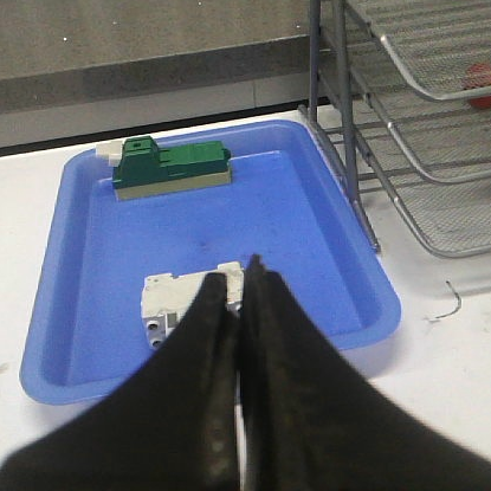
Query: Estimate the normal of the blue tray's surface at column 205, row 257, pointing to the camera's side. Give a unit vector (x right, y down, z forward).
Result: [-0.10, -0.76, -0.64]
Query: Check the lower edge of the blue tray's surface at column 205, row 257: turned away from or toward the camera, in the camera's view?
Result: Toward.
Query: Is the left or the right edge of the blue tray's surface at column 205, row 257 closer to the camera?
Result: Right.
